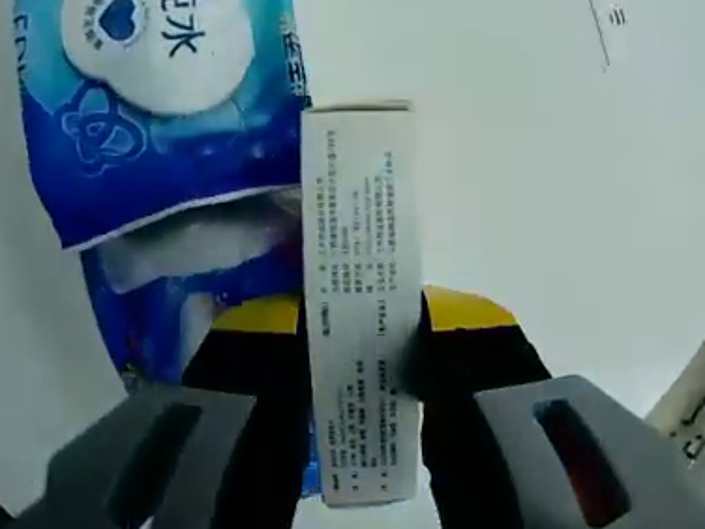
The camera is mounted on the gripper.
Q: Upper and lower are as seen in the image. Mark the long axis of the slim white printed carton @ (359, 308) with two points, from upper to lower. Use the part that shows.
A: (357, 102) and (363, 507)
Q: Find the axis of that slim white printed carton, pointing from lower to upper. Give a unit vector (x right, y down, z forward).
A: x=-0.01, y=-0.98, z=-0.18
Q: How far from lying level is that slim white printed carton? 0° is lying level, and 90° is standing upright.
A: 6°
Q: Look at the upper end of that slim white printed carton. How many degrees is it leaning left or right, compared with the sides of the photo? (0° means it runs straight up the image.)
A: 1° left
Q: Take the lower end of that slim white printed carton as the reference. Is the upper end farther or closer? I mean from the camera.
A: Closer
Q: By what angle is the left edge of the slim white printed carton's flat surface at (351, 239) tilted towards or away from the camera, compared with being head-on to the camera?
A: 3° towards
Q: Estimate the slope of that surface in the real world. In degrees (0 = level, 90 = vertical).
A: 15°
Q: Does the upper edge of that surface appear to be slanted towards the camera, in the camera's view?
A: Yes
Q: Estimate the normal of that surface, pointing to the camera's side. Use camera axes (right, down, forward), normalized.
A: x=0.06, y=0.21, z=-0.98
